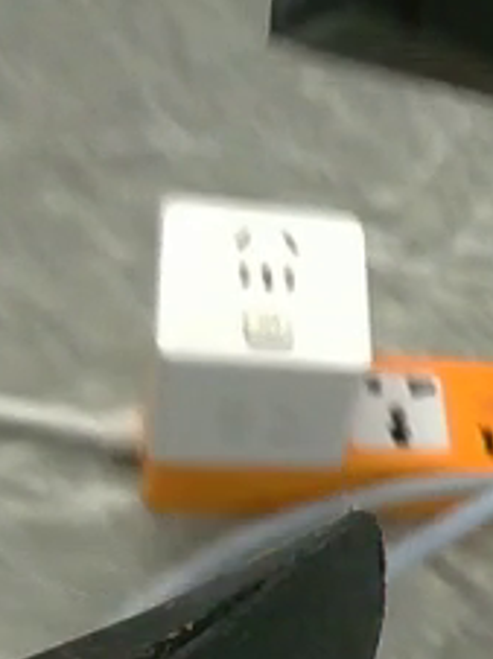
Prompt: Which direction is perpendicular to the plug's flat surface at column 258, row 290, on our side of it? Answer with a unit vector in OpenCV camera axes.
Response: [0.09, -0.58, -0.81]

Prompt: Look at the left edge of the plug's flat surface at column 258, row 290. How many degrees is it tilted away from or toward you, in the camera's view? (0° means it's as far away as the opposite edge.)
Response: 7° toward

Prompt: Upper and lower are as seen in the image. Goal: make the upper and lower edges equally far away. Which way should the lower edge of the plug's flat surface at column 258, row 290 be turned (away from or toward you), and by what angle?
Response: turn it 37° away from me

